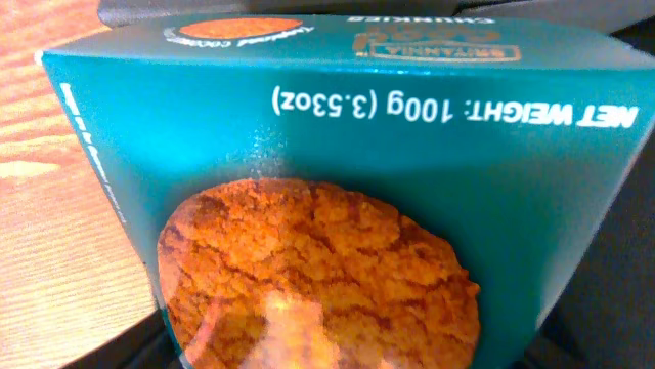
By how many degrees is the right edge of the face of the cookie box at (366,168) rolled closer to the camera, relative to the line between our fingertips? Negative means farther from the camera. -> 6
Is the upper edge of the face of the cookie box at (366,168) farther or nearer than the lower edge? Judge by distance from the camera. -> nearer
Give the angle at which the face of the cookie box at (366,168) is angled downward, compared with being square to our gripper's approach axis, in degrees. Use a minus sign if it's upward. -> 2
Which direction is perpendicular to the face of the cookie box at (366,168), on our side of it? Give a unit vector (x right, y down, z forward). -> x=-0.12, y=0.46, z=-0.88
